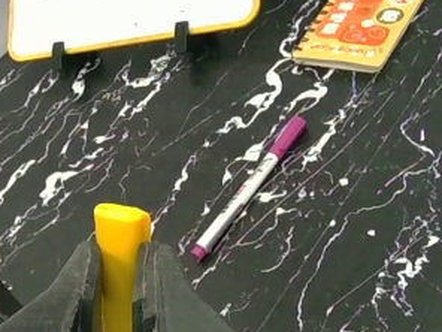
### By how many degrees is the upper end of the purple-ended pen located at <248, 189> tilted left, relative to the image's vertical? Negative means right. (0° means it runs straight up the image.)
-38

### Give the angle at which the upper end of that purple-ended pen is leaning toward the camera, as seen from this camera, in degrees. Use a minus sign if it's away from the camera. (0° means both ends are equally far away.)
-24

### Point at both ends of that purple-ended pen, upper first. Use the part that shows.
<302, 118> and <194, 258>

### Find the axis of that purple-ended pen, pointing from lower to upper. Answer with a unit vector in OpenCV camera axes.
[0.57, -0.71, 0.41]

